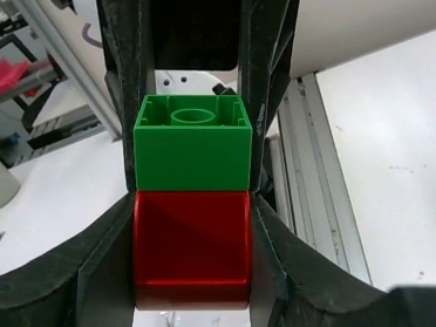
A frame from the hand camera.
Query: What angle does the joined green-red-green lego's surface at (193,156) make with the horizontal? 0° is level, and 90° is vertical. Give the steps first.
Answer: Normal (right, down, forward): x=0.04, y=0.32, z=-0.95
Up: x=-0.42, y=-0.70, z=-0.57
Result: 73°
